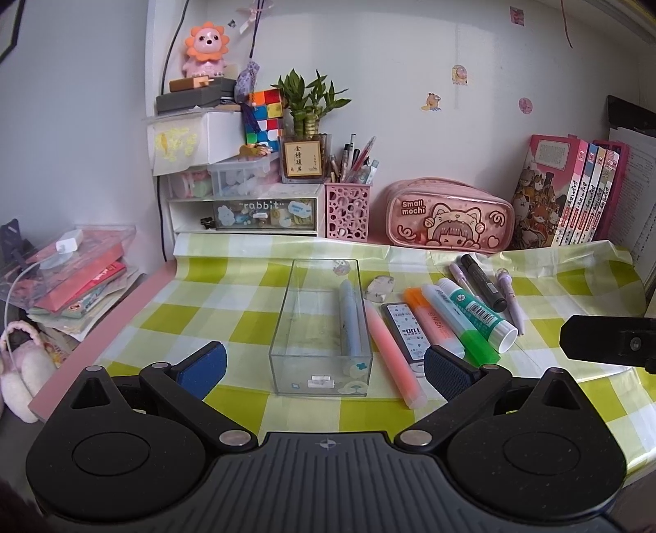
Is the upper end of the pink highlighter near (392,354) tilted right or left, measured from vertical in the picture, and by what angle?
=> left by 28°
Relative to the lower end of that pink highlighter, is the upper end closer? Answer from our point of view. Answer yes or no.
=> no
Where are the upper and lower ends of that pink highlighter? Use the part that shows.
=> (363,301) and (420,408)
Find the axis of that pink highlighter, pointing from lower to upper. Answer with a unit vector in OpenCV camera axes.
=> [-0.21, -0.46, 0.86]
